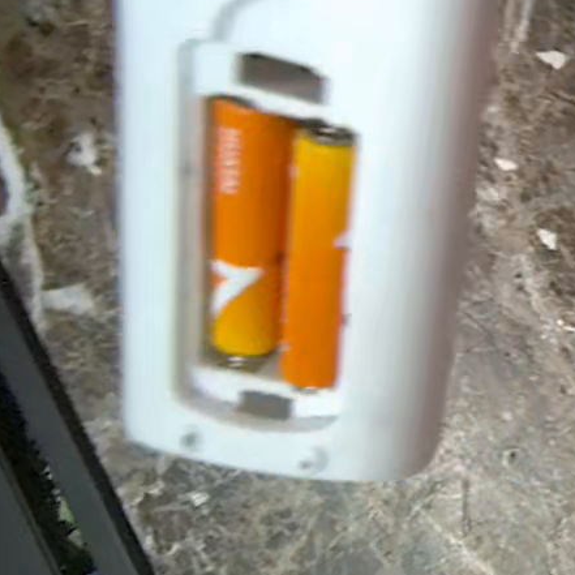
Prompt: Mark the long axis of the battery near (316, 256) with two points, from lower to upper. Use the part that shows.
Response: (308, 390) and (324, 124)

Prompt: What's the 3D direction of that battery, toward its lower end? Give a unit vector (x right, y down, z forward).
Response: [-0.02, 0.89, 0.46]

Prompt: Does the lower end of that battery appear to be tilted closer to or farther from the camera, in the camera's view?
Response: Farther

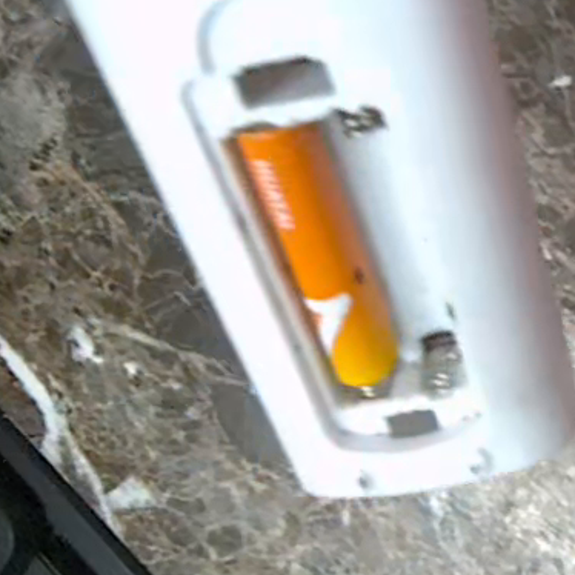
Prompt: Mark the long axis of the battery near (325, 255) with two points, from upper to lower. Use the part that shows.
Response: (271, 119) and (377, 387)

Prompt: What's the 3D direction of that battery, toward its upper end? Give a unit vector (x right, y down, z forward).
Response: [-0.34, -0.78, -0.52]

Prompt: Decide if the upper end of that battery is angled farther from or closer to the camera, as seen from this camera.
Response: Closer

